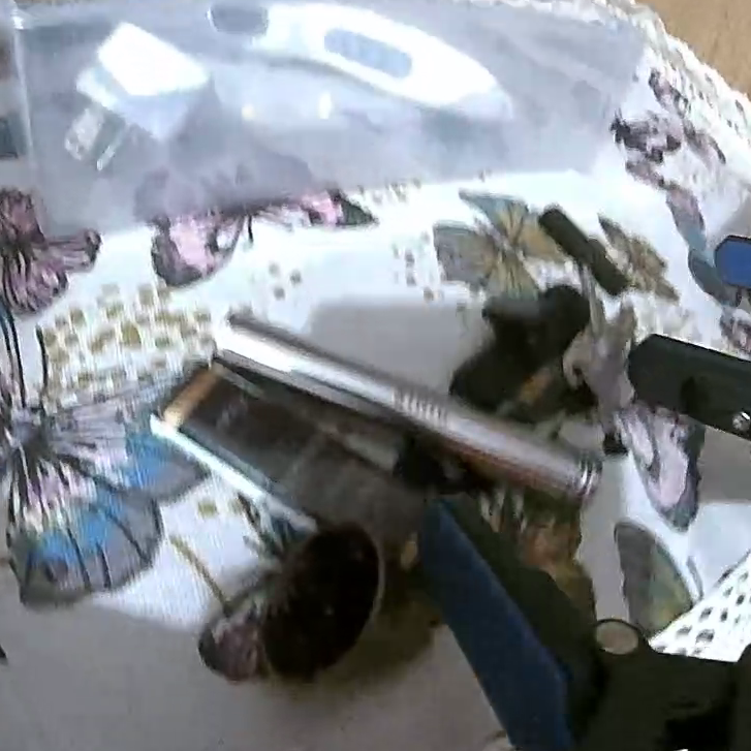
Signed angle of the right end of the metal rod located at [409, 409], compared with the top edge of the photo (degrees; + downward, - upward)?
23

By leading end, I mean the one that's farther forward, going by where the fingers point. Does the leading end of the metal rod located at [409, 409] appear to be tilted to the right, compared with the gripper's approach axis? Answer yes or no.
No

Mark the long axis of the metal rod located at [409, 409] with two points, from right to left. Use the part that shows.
[596, 487] and [218, 330]

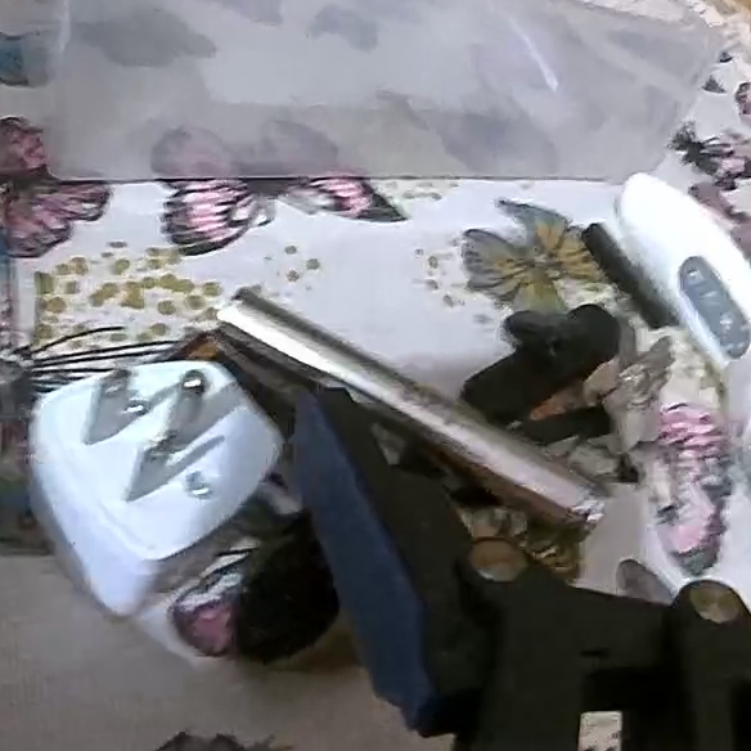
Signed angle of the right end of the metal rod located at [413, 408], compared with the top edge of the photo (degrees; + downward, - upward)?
30

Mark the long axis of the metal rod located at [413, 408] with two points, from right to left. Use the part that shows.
[599, 516] and [226, 298]

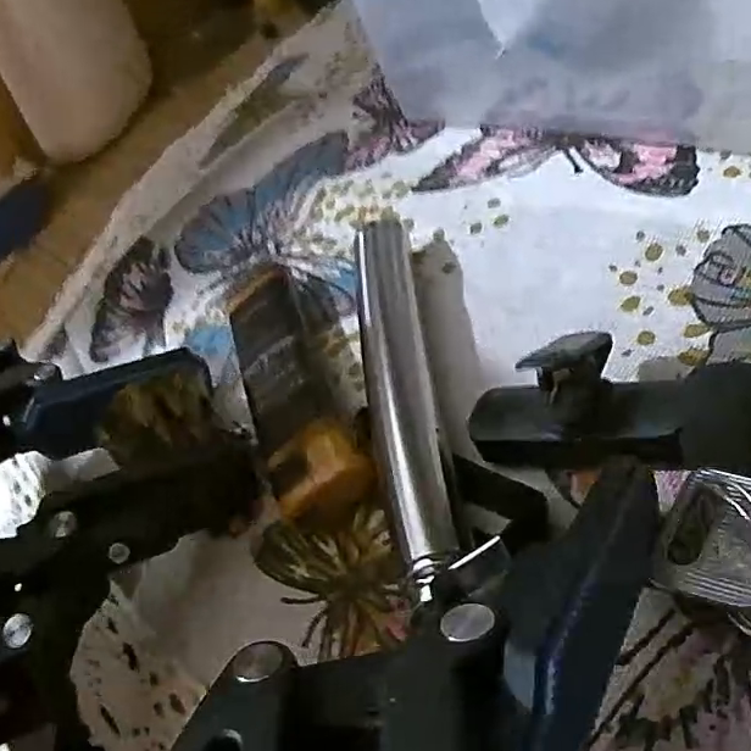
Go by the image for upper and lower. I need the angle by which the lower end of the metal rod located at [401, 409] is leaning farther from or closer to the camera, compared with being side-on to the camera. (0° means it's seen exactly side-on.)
43 degrees closer

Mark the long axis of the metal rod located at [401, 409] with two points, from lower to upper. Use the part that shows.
[445, 597] and [377, 217]

